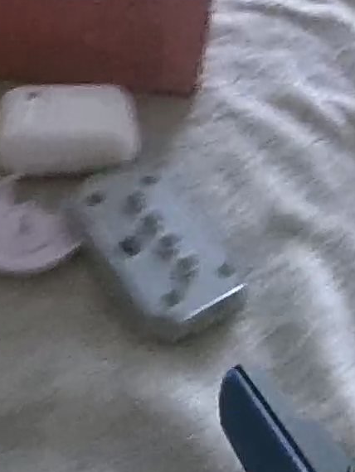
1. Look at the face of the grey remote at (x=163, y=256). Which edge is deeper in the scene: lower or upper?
Upper
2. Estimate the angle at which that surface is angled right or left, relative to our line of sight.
17° right
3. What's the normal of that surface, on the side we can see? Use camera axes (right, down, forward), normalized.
(0.25, -0.61, -0.75)
